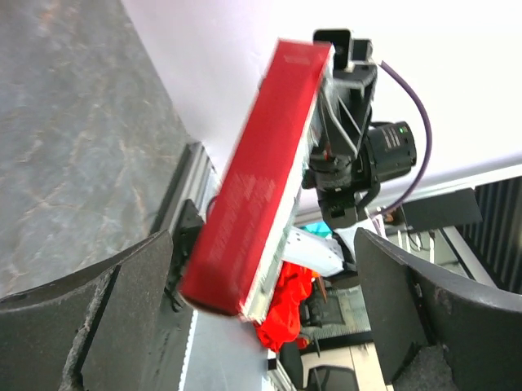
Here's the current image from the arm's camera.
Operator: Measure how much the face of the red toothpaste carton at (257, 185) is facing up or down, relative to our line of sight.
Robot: up by 25 deg
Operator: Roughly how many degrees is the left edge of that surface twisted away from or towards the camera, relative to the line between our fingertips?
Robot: away by 10 deg
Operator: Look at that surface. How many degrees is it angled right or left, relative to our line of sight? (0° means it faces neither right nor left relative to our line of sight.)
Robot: left by 13 deg
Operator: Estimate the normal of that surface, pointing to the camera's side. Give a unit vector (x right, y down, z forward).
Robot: [-0.19, -0.39, -0.90]
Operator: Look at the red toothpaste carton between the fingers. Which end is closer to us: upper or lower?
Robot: lower
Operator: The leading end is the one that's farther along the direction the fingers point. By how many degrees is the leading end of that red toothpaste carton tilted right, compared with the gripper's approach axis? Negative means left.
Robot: 17
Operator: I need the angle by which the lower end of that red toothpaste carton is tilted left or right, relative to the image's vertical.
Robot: left by 17 deg
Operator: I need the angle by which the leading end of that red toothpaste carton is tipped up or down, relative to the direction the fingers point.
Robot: up by 21 deg
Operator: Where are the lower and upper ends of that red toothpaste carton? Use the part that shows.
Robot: (221, 316) and (307, 38)
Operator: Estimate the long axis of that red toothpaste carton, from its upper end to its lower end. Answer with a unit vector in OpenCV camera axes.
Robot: [-0.28, 0.91, -0.31]
